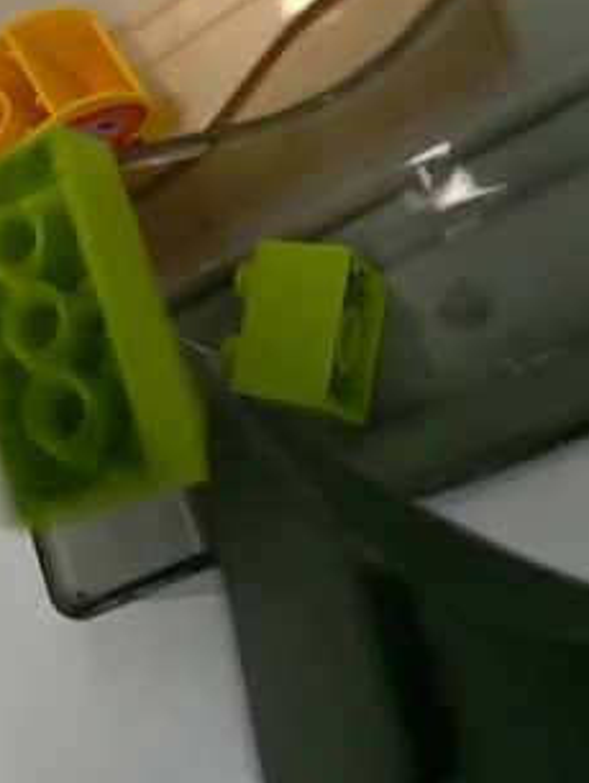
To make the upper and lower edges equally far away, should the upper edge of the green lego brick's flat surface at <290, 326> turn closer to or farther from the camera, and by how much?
turn it 11 degrees closer to the camera
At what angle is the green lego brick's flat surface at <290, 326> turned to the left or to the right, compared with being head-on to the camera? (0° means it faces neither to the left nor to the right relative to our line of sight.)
13 degrees to the left
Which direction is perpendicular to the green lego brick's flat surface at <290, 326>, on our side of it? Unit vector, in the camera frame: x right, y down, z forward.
x=-0.21, y=-0.12, z=-0.97
